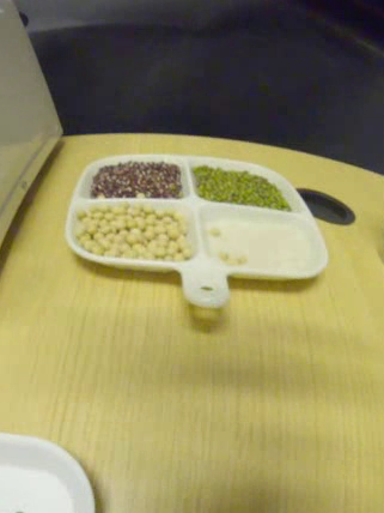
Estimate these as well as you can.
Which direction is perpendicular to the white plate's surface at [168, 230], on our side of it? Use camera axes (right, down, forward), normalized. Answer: [0.06, -0.75, -0.65]
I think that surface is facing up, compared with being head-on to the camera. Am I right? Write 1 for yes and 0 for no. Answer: 1
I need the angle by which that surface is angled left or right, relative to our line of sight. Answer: 0 degrees
